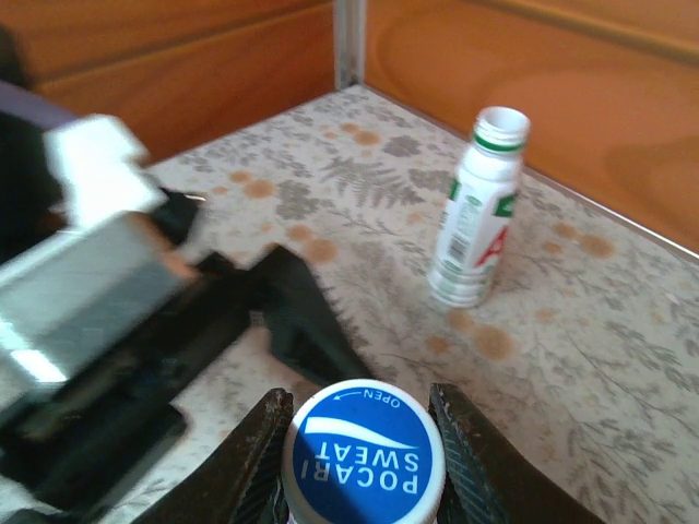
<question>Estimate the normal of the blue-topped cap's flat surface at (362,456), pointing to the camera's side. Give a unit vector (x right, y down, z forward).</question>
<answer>[0.00, -0.69, -0.73]</answer>
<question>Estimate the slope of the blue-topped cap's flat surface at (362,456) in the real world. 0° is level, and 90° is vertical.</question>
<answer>1°</answer>
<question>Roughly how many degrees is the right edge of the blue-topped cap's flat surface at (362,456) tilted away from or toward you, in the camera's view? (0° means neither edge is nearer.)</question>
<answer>1° away from me</answer>
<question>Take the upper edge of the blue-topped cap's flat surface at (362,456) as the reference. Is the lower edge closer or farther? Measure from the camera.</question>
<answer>closer</answer>
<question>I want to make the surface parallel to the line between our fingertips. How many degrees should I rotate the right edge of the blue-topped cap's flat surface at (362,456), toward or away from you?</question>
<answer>turn it 1° toward me</answer>
